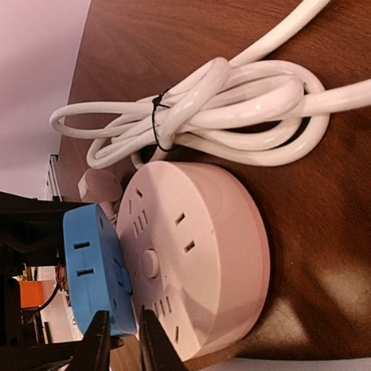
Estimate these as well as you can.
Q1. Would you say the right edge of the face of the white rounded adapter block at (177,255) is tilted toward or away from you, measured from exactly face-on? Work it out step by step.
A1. Normal (right, down, forward): x=-0.78, y=-0.04, z=-0.62
Result: Toward.

